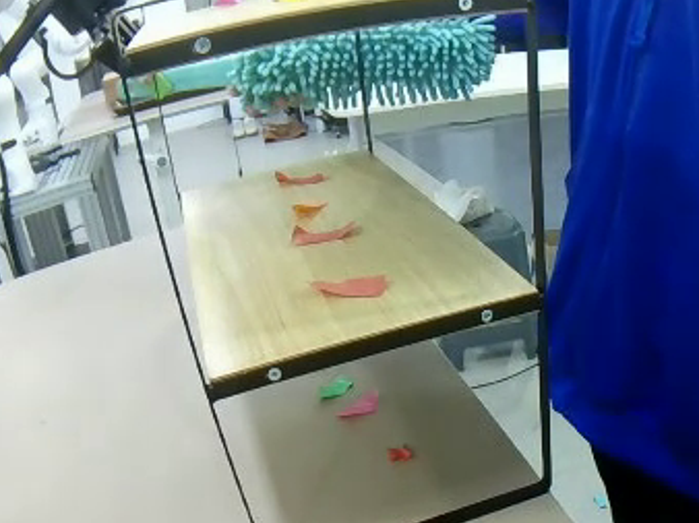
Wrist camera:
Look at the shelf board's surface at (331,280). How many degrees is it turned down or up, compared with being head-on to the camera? Up by 66°
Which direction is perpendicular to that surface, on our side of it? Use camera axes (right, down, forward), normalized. x=-0.15, y=-0.91, z=-0.39
